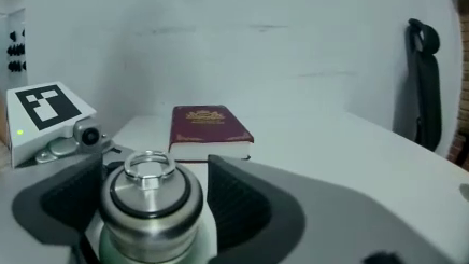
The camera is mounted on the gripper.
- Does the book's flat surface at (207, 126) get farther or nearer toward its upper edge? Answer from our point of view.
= Farther.
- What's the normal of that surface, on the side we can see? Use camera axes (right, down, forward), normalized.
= [0.09, -0.90, -0.42]
